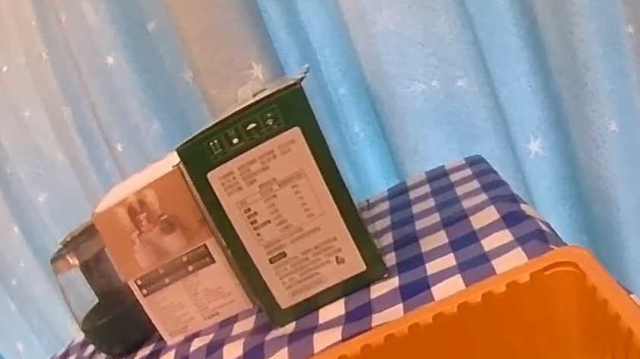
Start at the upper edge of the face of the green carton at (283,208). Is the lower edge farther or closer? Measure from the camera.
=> Farther
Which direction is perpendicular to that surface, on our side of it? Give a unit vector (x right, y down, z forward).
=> (-0.01, 0.25, -0.97)
